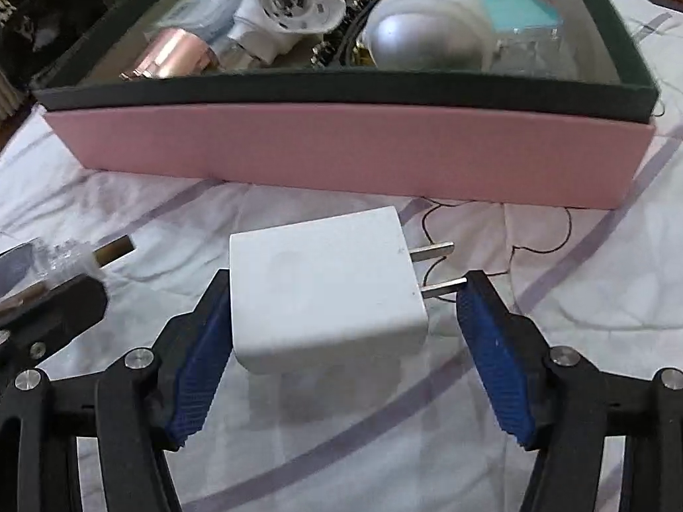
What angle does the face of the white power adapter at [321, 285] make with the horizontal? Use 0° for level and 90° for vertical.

6 degrees

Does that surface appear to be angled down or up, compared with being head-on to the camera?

Up

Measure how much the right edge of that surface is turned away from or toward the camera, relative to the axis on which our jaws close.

4 degrees toward the camera

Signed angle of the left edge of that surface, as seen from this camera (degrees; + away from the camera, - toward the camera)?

8

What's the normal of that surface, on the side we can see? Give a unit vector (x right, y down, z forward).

(-0.08, -0.51, -0.86)

